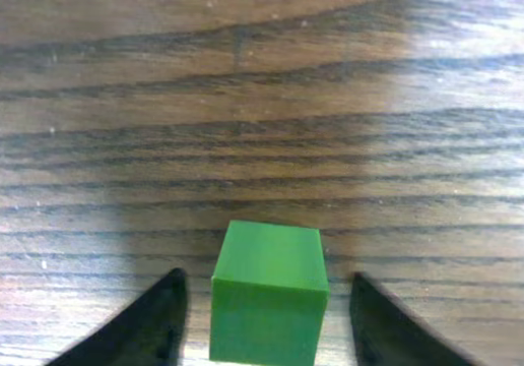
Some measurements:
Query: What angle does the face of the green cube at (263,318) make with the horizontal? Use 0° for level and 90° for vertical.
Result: 7 degrees
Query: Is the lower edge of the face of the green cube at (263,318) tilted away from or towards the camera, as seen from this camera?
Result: away from the camera
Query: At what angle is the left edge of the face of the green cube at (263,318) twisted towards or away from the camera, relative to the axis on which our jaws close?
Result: 1 degree away from the camera
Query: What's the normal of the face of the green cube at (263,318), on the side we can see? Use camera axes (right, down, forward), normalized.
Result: [-0.04, 0.25, -0.97]
